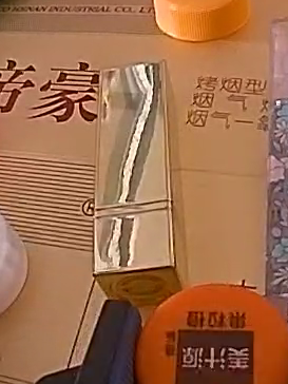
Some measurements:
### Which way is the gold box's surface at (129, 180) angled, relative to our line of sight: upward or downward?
Upward.

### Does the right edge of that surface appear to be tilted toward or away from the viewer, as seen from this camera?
Toward the viewer.

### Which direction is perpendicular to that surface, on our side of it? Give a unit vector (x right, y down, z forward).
[-0.25, -0.53, -0.81]

